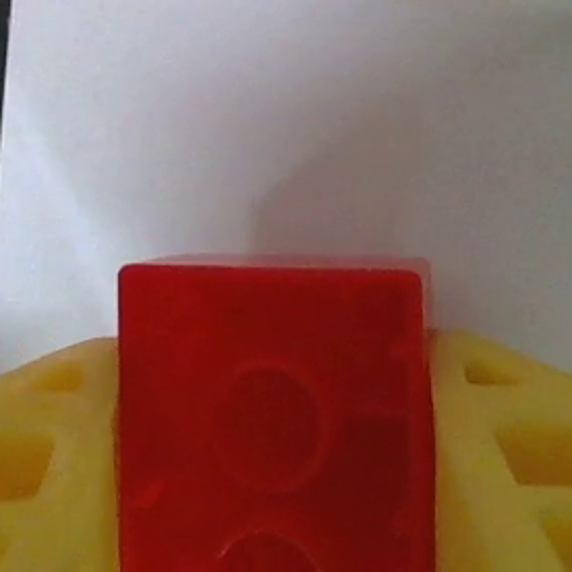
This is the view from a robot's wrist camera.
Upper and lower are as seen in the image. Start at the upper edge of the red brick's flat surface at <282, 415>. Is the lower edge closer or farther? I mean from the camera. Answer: Farther.
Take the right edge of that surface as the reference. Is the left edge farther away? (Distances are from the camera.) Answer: Yes.
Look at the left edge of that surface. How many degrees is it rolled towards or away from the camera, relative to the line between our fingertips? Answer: Away by 11 degrees.
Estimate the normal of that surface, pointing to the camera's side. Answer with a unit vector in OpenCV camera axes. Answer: [-0.18, 0.17, -0.97]
